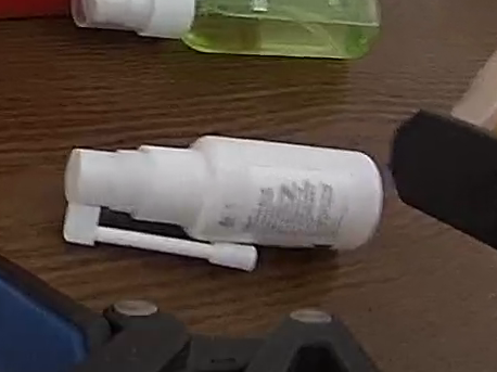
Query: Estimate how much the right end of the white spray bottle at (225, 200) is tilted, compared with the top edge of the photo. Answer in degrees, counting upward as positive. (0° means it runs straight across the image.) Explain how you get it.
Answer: Ends: right (385, 202); left (62, 194)
Result: -1
